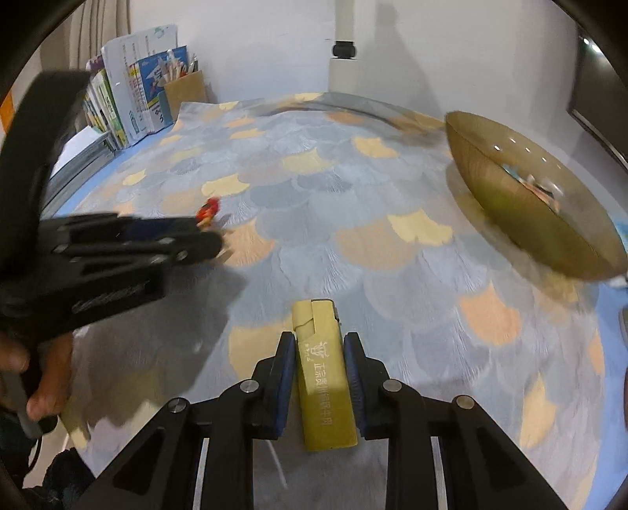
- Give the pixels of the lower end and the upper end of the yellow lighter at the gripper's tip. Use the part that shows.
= (331,450) and (312,299)
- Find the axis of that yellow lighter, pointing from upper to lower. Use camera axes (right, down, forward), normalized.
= (0.11, 0.78, -0.62)
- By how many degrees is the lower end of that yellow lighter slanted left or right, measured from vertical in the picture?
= 7 degrees right
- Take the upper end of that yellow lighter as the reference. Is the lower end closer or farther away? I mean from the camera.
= closer
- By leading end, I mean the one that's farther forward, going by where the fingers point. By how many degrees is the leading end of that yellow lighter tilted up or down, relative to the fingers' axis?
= 42 degrees up
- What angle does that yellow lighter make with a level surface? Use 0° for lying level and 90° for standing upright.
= 3 degrees
